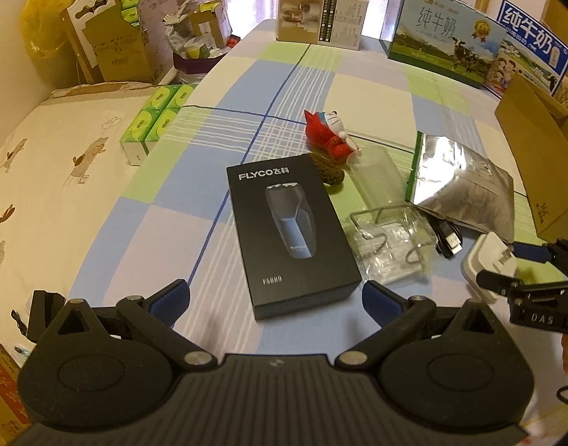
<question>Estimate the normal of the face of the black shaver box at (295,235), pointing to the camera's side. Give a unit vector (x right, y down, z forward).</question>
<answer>[0.07, -0.52, -0.85]</answer>
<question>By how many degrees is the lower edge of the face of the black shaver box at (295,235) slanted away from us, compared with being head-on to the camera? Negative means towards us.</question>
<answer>-29</answer>
